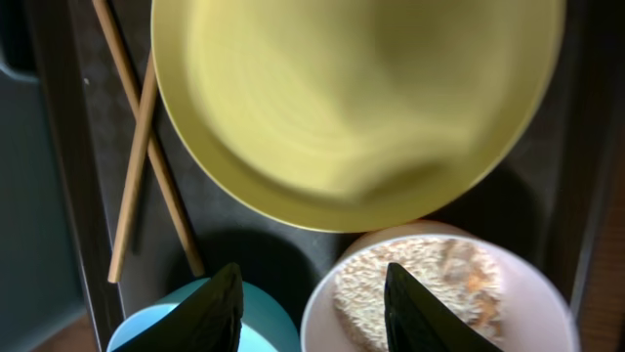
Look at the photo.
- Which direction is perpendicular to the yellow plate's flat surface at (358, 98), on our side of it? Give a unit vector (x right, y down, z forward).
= (-0.14, 0.23, -0.96)
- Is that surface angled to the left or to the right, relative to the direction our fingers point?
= Left
